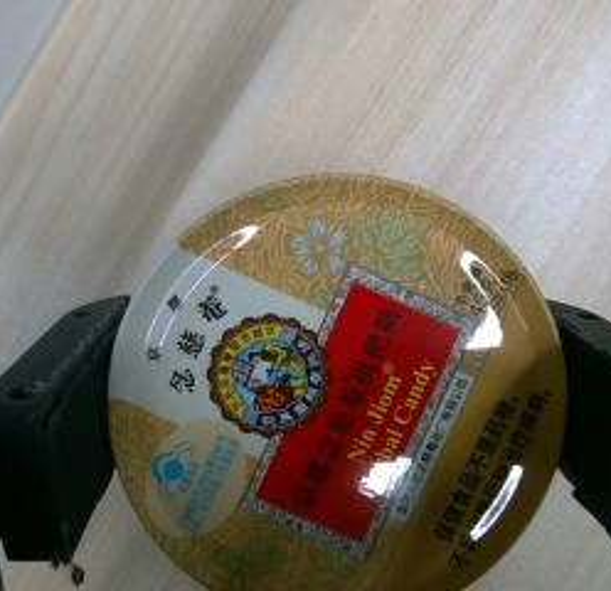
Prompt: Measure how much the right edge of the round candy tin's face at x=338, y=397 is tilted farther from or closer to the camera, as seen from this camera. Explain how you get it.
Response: Normal (right, down, forward): x=0.02, y=0.05, z=-1.00
Result: 5 degrees farther.

